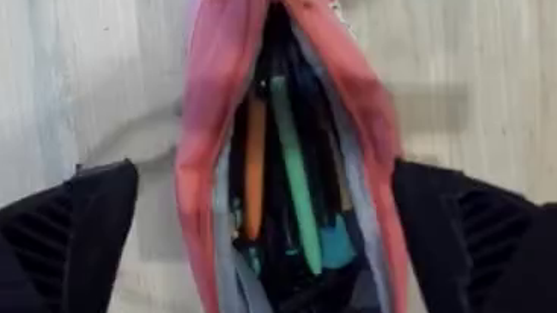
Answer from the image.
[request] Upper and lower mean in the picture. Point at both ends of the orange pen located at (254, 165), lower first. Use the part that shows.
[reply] (251, 239) and (258, 92)
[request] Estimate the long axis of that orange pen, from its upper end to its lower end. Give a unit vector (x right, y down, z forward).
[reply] (-0.05, 0.97, 0.23)
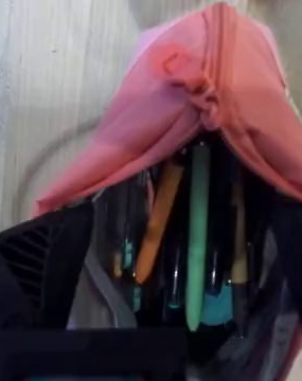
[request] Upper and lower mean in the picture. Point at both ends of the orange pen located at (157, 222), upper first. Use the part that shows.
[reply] (175, 162) and (139, 283)
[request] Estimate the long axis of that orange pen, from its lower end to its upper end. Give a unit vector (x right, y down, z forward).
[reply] (0.27, -0.93, -0.26)
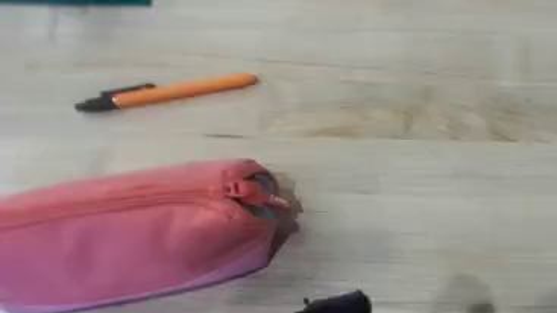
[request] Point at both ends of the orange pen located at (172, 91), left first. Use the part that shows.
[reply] (75, 105) and (257, 79)
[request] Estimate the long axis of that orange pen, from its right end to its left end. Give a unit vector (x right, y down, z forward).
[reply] (-0.94, 0.18, 0.30)
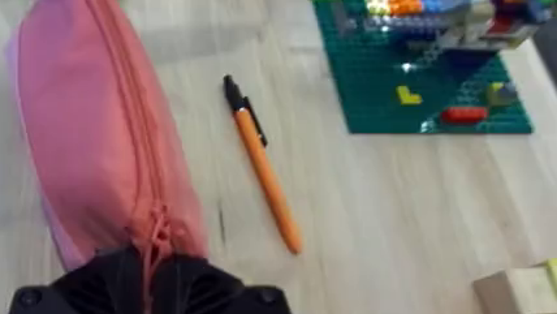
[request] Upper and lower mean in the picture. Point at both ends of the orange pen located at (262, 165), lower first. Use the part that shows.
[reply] (296, 254) and (228, 75)
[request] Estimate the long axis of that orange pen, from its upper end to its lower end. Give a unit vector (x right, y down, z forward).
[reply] (0.35, 0.86, -0.37)
